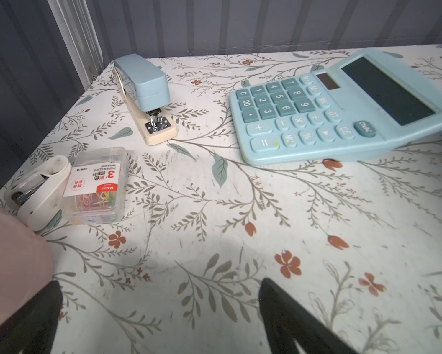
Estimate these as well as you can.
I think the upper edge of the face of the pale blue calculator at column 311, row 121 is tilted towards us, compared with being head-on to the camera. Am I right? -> no
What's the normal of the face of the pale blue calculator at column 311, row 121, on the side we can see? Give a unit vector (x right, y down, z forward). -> [-0.04, -0.62, -0.78]
